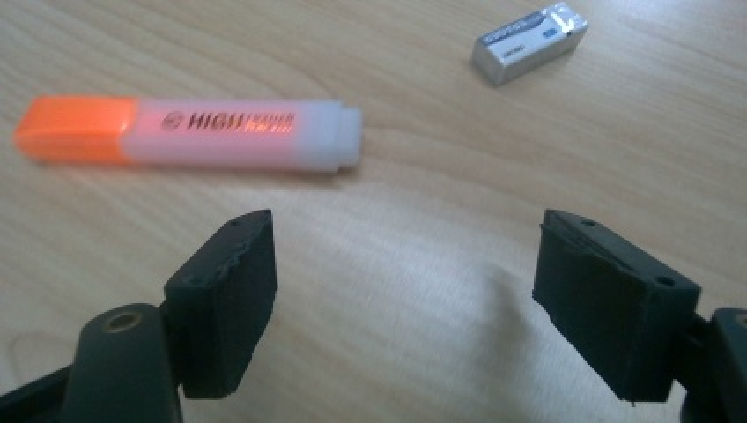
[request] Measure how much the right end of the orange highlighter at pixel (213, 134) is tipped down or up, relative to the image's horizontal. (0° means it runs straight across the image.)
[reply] down by 2°
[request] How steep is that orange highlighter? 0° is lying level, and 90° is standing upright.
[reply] 0°
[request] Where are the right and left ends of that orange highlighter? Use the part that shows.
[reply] (360, 139) and (14, 127)
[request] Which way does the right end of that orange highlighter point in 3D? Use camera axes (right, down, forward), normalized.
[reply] [1.00, 0.05, -0.06]
